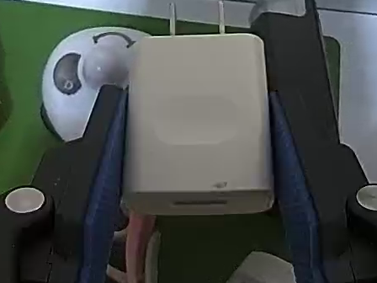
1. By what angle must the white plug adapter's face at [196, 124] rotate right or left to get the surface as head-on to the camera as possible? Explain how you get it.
Normal (right, down, forward): (-0.12, -0.35, -0.93)
Result: Turn it 7 deg right
